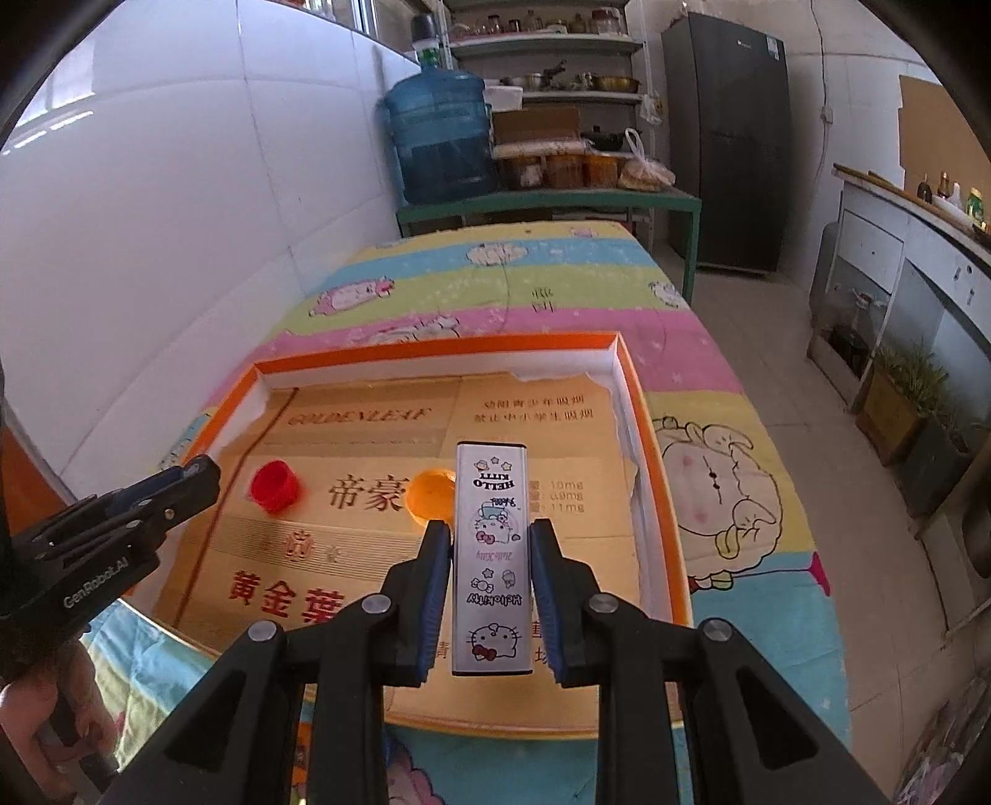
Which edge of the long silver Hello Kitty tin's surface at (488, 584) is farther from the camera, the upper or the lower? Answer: Upper.
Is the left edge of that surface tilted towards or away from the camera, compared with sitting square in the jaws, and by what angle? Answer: 3 deg towards.
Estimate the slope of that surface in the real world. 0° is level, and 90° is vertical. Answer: 18 deg.
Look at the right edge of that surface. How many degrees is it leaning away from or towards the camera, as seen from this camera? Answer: 3 deg away.
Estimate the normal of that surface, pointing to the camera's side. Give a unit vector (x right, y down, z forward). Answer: x=0.07, y=-0.58, z=-0.81
